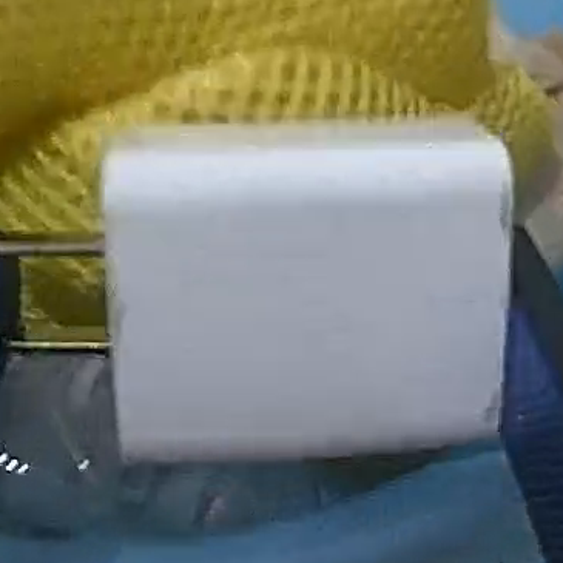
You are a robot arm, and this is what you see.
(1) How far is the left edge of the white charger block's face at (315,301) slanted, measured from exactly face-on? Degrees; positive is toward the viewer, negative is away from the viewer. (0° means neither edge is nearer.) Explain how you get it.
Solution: Normal (right, down, forward): [0.01, 0.06, -1.00]
Result: 2
